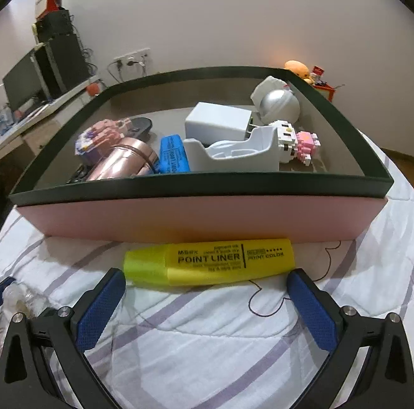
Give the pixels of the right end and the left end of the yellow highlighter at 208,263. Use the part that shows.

293,253 and 123,267

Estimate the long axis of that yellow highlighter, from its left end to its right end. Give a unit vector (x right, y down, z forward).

[1.00, -0.09, -0.02]

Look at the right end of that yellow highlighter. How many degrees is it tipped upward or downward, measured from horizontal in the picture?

up by 5 degrees

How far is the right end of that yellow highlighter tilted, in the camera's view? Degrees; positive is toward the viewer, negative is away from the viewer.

3

